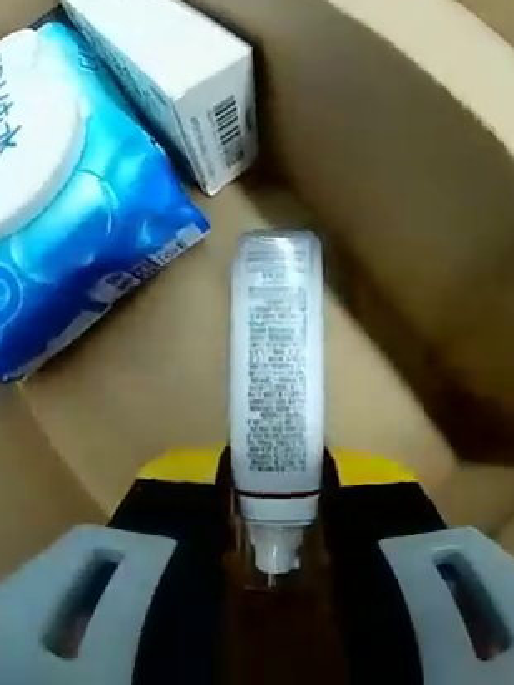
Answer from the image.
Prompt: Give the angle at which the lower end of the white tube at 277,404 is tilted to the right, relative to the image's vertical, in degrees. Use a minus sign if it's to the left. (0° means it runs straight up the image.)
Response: -1

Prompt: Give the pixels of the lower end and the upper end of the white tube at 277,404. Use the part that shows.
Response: 272,574 and 278,231

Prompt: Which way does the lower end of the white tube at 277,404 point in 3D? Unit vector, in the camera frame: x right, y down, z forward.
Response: x=-0.01, y=1.00, z=0.01

